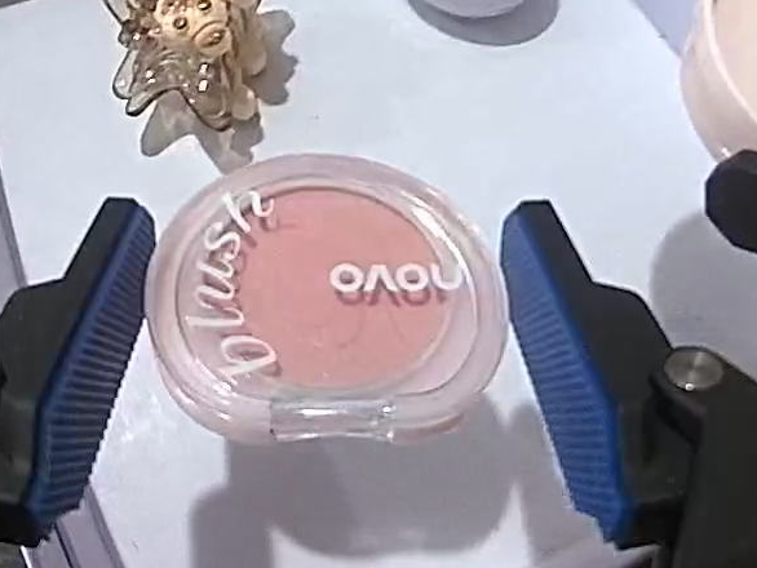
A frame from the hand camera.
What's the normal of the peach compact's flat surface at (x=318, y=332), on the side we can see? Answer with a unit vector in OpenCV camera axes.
(0.17, -0.42, -0.89)
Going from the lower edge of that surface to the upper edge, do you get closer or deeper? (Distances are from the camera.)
Deeper.
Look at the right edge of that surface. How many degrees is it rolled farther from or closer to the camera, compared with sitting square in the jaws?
6 deg farther.
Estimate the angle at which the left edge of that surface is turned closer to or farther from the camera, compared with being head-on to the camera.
7 deg closer.
